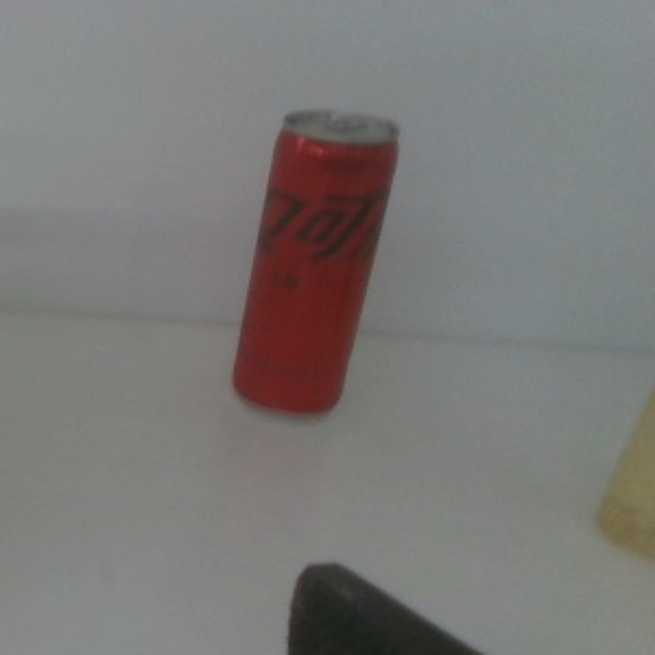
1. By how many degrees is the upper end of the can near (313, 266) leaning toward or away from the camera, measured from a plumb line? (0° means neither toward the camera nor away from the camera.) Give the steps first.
Ends: upper (348, 112); lower (279, 411)
Axis, lower to upper (right, down, forward): (0.19, -0.85, -0.49)
Up: (0.20, -0.90, -0.39)
Result: Toward by 6 deg
